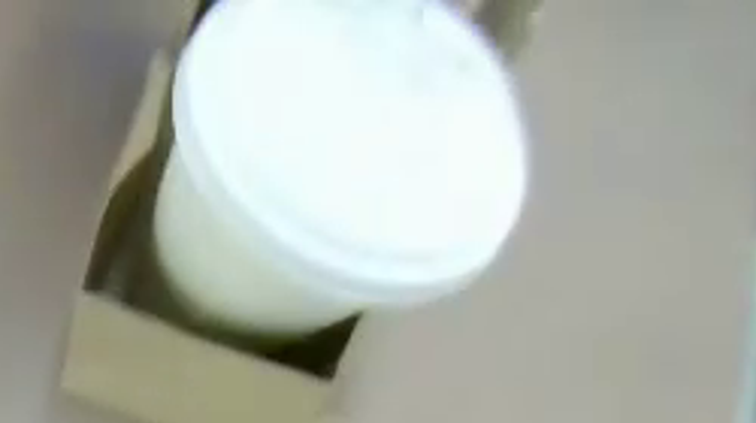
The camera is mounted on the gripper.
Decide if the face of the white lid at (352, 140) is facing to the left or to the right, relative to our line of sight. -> Right.
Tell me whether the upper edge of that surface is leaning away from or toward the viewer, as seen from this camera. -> Away.
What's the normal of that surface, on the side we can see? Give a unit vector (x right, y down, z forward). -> [0.36, -0.29, -0.89]
